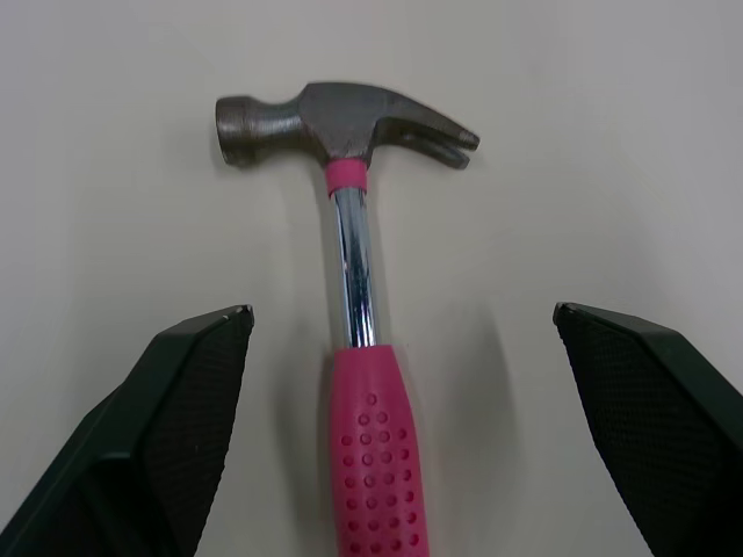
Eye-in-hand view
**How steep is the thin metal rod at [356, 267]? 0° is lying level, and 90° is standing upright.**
3°.

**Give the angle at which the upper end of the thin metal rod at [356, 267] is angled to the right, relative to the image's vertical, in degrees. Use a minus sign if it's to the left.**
-4

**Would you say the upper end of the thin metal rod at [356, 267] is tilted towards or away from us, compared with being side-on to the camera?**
Away.

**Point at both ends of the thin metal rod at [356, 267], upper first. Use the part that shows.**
[350, 188] and [362, 346]

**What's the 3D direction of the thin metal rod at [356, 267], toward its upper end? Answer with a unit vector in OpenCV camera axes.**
(-0.08, -0.97, 0.21)

